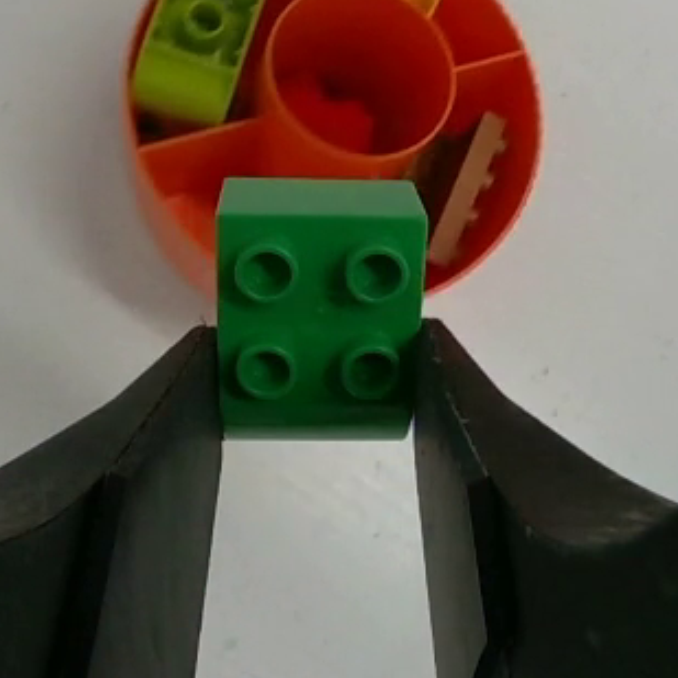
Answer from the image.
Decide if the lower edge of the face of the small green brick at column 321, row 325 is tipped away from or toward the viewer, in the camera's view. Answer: away
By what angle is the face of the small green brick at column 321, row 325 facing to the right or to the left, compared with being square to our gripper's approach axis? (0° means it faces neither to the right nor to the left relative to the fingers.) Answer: right by 6 degrees
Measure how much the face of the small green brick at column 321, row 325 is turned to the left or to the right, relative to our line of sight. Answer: right by 3 degrees
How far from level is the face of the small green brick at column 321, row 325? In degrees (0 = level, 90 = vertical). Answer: 28 degrees
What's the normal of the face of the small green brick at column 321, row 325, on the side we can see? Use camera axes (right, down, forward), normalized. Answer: x=0.06, y=0.33, z=-0.94
